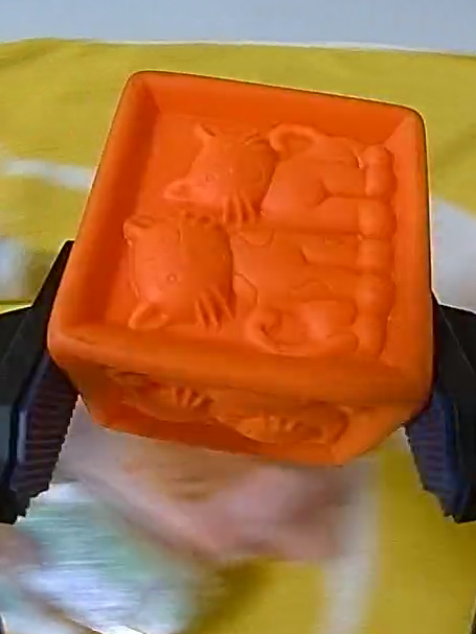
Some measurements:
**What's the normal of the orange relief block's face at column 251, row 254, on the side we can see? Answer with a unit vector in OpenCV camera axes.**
(0.01, -0.39, -0.92)

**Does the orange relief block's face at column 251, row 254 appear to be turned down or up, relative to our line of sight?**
up

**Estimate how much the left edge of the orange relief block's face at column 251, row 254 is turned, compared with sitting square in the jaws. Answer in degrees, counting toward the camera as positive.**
0

